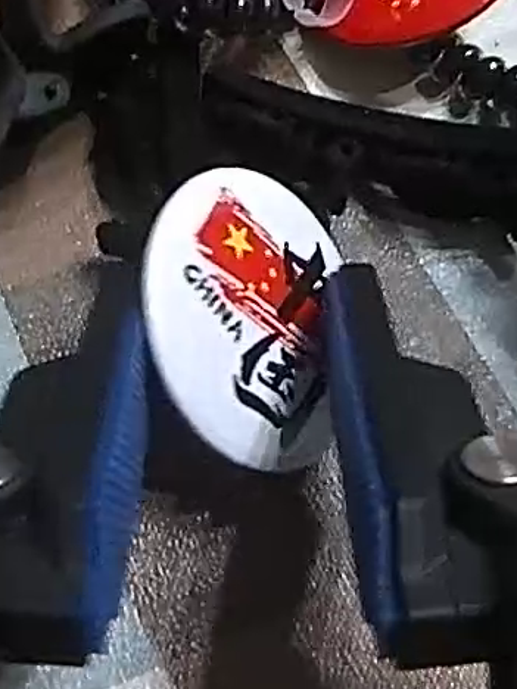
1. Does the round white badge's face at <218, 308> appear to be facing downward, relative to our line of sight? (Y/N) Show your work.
Normal (right, down, forward): x=0.49, y=-0.32, z=-0.81
Result: N
